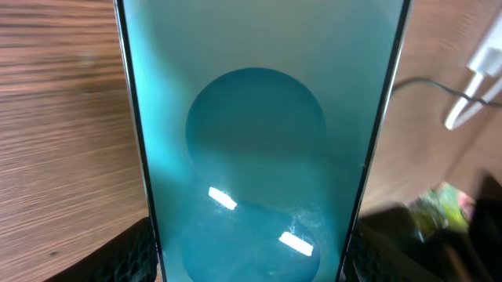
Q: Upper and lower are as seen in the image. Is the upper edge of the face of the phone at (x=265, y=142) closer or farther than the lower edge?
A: Closer.
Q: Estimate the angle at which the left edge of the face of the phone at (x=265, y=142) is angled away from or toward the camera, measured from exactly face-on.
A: 4 deg toward the camera.
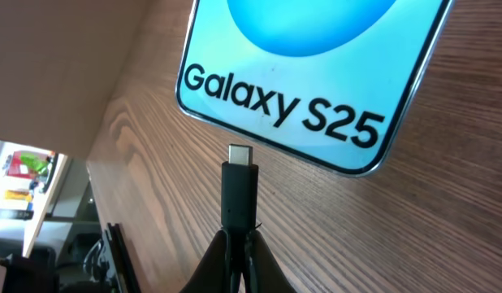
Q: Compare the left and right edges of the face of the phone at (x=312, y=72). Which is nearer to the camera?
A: The right edge.
